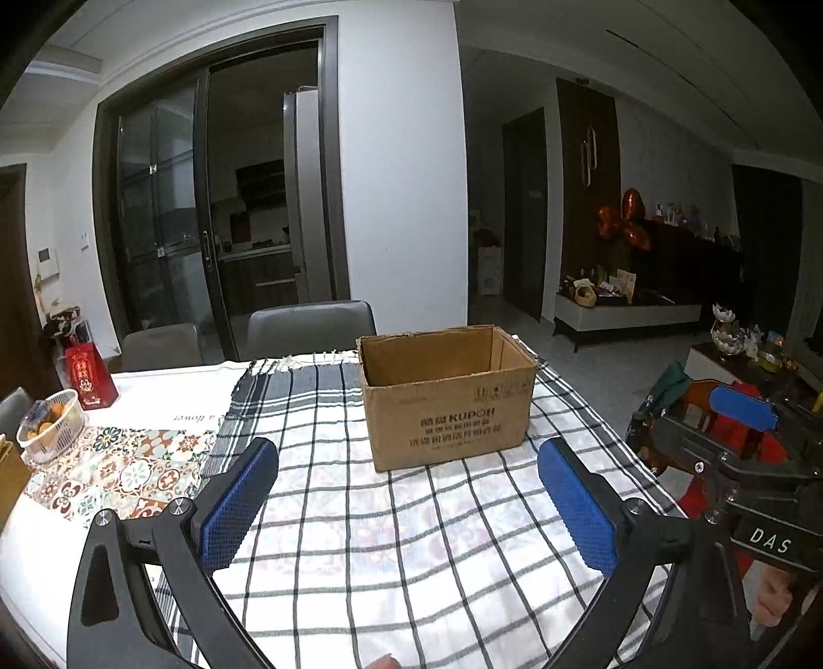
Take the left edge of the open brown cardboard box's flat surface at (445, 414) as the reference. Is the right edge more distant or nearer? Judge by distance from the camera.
More distant
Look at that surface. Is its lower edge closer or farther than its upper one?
Farther
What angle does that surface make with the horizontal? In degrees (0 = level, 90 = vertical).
88 degrees
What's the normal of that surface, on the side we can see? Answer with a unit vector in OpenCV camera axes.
[0.18, 0.41, -0.89]
